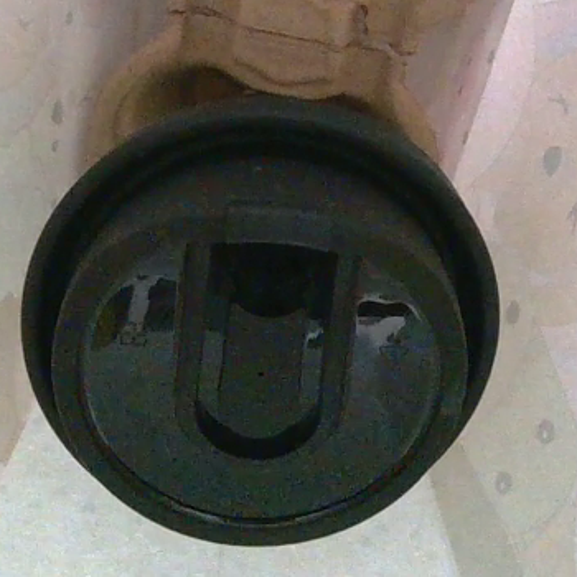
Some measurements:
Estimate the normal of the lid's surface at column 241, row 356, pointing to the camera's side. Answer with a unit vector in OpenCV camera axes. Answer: (-0.02, 0.50, -0.87)
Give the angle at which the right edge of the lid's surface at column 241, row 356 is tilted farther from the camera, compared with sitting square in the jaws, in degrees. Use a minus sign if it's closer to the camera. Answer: -2
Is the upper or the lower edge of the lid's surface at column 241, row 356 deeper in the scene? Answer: lower
